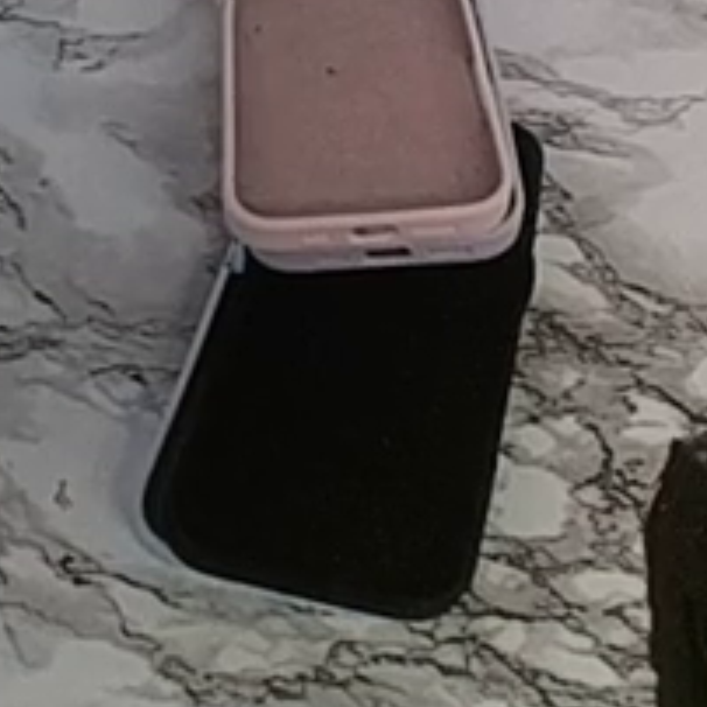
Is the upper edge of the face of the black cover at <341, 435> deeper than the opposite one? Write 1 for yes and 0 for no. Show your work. Normal (right, down, forward): (0.17, -0.39, -0.90)
Result: 1
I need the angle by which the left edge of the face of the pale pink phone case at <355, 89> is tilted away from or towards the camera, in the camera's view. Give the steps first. Normal (right, down, forward): (0.04, -0.54, -0.84)
Result: towards the camera by 2 degrees
